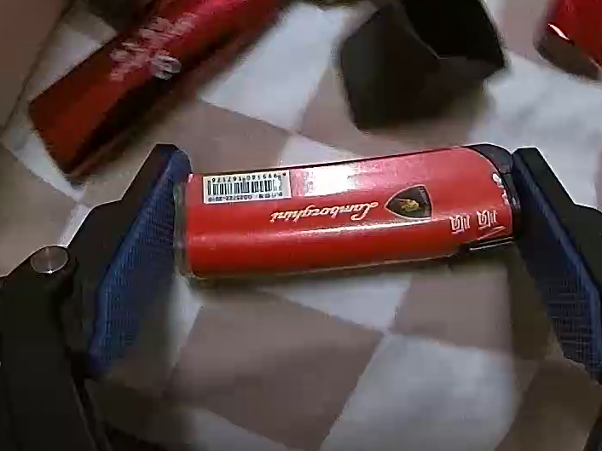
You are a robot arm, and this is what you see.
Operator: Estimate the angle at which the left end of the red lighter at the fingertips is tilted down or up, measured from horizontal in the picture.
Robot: Down by 7 degrees.
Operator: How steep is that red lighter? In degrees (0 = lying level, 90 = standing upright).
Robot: 3 degrees.
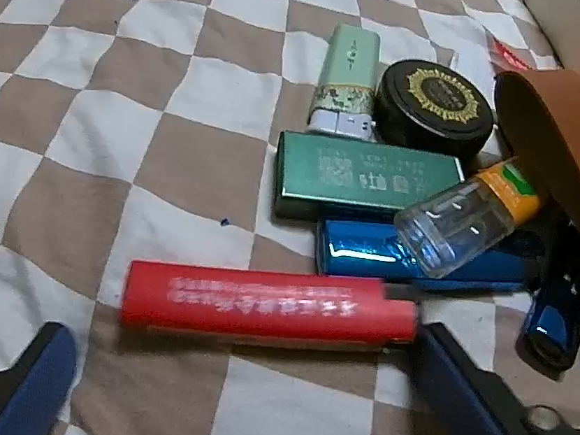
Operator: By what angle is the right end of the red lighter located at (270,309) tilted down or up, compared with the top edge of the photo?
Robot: Down by 7 degrees.
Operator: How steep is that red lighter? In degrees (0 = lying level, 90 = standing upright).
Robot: 1 degree.
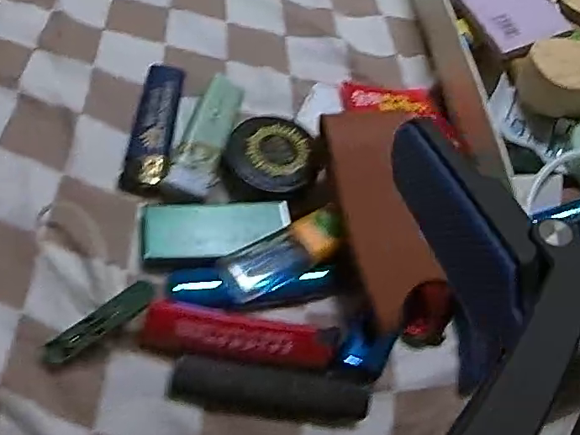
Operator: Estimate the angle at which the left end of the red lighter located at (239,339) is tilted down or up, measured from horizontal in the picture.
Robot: Up by 10 degrees.
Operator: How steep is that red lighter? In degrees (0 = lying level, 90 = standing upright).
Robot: 2 degrees.
